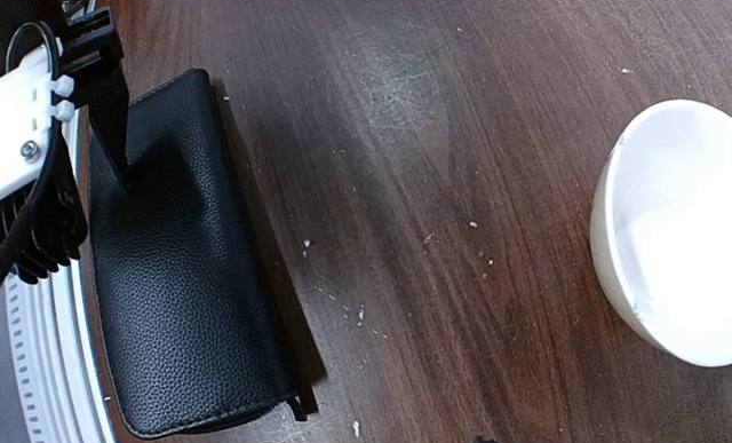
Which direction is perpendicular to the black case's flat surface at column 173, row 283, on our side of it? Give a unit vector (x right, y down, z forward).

x=-0.05, y=-0.33, z=-0.94

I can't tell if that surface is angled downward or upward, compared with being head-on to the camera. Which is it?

upward

